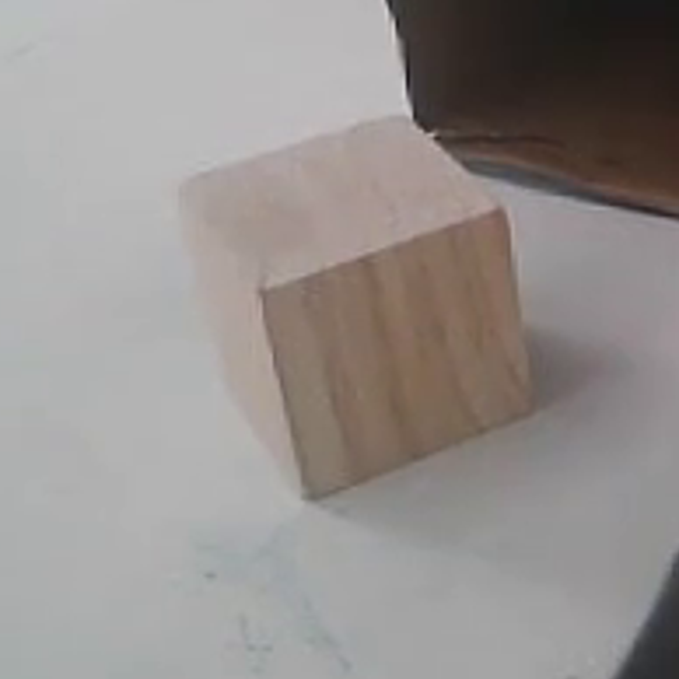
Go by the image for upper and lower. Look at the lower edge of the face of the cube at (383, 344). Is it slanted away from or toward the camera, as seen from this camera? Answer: away from the camera
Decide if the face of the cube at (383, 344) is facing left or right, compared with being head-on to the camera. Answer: right
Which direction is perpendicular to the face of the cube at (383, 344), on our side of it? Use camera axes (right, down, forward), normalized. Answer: (0.39, 0.48, -0.78)
